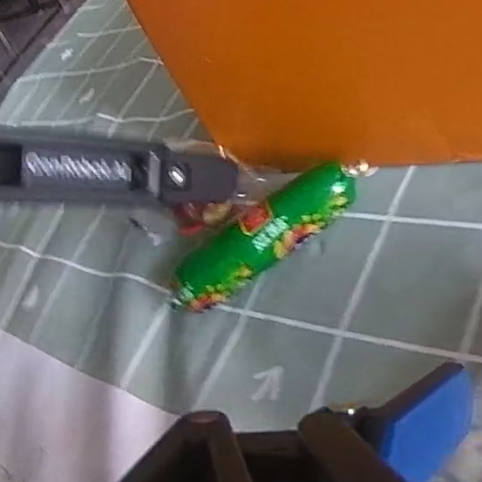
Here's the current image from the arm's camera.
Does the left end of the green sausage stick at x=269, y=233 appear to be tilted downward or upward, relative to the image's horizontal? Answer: down
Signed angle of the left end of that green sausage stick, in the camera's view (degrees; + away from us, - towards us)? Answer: 7
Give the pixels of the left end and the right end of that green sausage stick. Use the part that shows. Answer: x=175, y=306 and x=366, y=164
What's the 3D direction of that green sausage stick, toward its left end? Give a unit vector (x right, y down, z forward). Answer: [-0.81, 0.57, 0.15]
